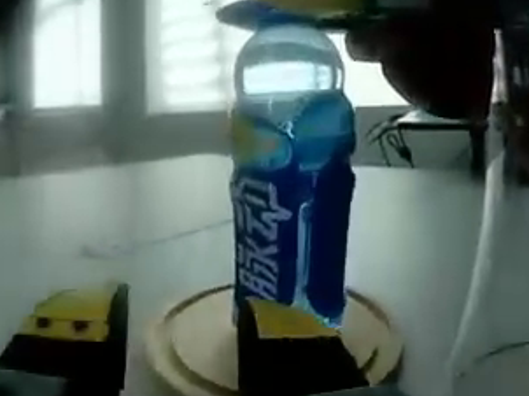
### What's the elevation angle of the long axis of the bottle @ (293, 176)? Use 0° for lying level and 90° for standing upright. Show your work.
Ends: upper (282, 22); lower (292, 328)
Axis, lower to upper (right, down, forward): x=-0.04, y=-0.97, z=-0.22
Up: x=-0.01, y=-0.97, z=-0.23
Result: 88 degrees

